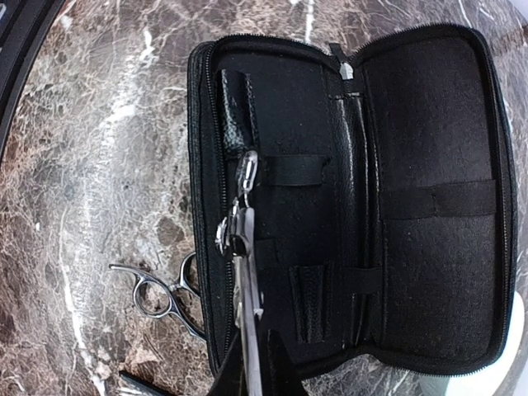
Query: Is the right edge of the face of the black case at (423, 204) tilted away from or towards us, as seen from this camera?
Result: towards us
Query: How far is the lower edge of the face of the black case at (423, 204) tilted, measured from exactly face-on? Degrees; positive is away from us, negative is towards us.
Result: 4
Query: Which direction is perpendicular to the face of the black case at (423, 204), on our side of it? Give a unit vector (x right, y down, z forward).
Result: (-0.71, 0.05, -0.71)
